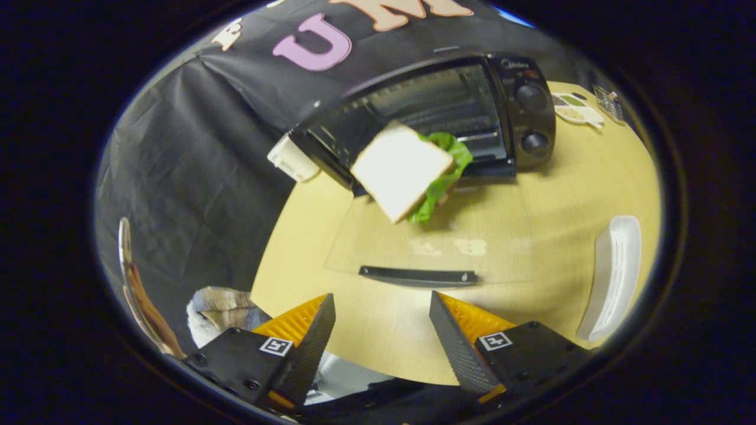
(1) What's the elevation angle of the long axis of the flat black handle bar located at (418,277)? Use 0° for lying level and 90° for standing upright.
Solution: 0 deg
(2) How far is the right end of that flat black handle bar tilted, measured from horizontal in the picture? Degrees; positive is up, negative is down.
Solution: -4
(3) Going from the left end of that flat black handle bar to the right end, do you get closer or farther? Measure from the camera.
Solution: closer
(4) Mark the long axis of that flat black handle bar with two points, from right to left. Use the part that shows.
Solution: (479,280) and (358,271)
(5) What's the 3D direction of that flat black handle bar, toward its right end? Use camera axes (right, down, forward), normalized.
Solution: [0.82, -0.10, -0.56]
